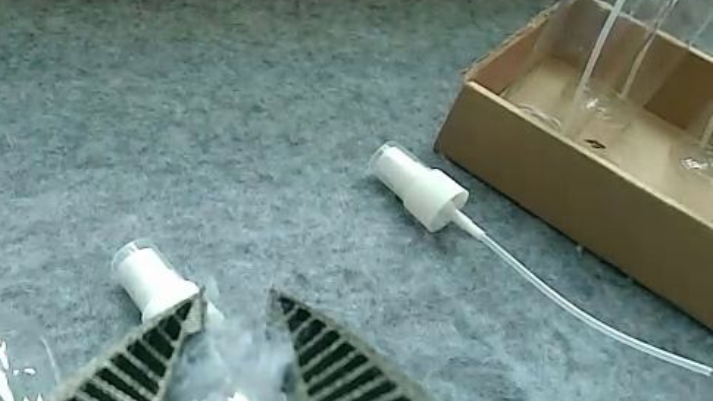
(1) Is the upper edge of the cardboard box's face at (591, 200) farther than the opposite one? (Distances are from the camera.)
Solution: no
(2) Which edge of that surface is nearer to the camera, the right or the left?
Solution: right
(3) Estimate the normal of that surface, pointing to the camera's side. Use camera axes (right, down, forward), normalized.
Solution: [-0.54, 0.45, -0.71]
